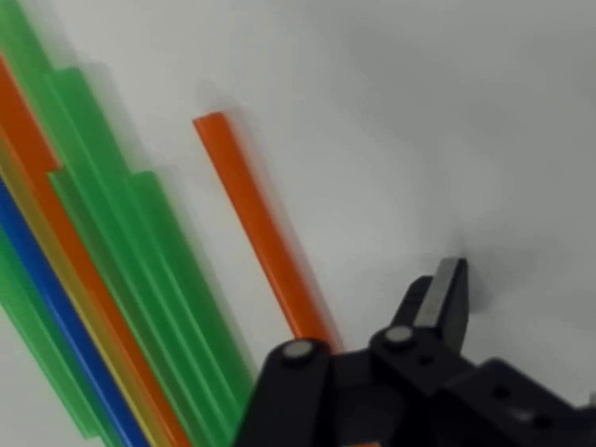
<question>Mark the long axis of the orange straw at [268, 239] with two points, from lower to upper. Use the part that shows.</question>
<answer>[325, 357] and [208, 113]</answer>
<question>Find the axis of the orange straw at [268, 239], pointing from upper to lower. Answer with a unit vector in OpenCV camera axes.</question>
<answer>(0.38, 0.90, 0.23)</answer>
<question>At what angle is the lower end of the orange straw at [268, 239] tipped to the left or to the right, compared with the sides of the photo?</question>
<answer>26 degrees right</answer>
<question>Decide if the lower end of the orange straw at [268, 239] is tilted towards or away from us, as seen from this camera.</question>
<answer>Away</answer>
